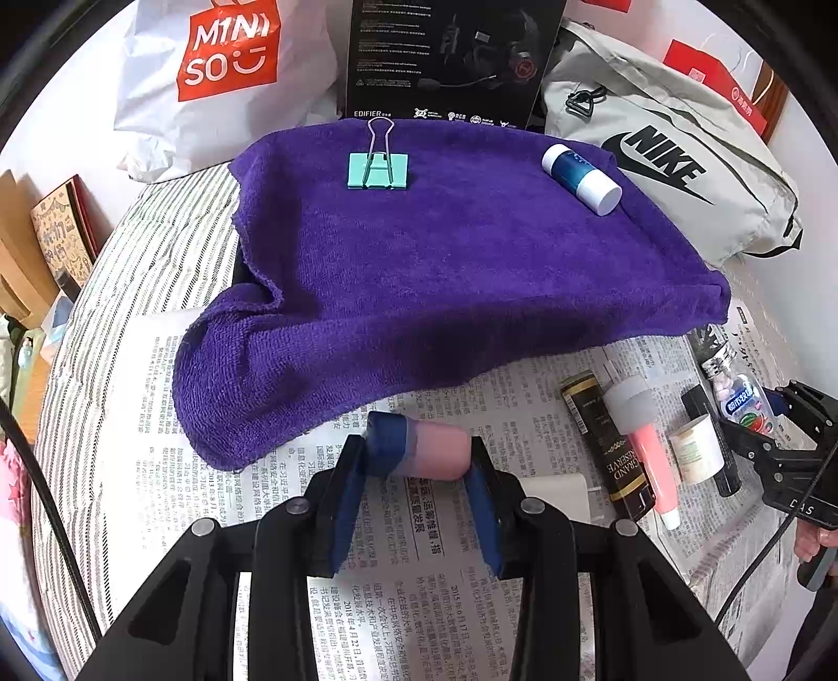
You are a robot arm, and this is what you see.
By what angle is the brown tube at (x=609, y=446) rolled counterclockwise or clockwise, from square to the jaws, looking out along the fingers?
30 deg CCW
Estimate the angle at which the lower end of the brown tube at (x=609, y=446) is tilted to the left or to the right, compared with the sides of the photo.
27 deg right
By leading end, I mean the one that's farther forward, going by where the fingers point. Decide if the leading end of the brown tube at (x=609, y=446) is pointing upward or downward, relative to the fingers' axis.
up
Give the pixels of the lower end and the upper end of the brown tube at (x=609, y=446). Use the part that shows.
(x=642, y=516) and (x=570, y=378)
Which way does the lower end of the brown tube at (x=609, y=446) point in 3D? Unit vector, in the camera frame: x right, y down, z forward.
(0.41, 0.79, -0.46)
